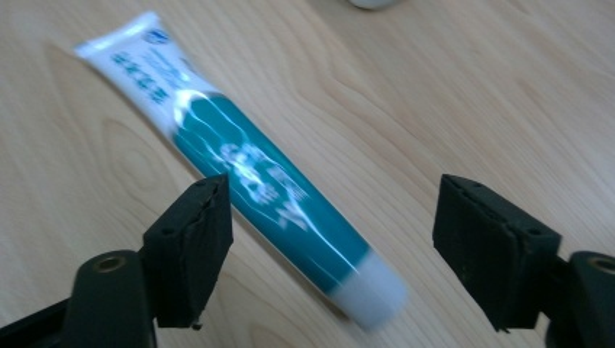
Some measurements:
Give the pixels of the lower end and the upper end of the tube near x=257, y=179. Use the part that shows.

x=393, y=317 and x=104, y=24

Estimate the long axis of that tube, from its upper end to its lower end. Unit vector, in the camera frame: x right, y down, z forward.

x=0.71, y=0.69, z=-0.16

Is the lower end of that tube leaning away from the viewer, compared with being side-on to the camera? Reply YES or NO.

NO

